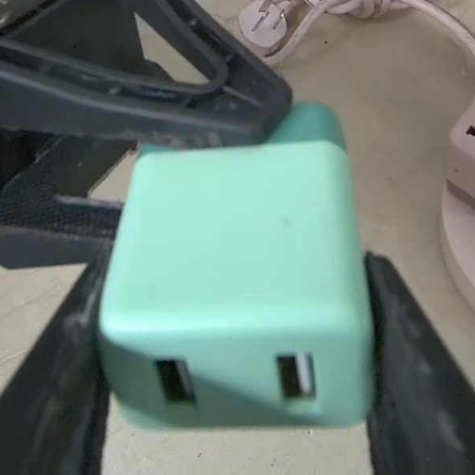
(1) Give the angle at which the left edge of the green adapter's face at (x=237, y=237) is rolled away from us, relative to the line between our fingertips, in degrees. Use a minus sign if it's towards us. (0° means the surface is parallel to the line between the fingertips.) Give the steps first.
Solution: Normal (right, down, forward): [-0.13, -0.56, -0.81]
Line between the fingertips: [1.00, -0.01, 0.01]
Result: 8
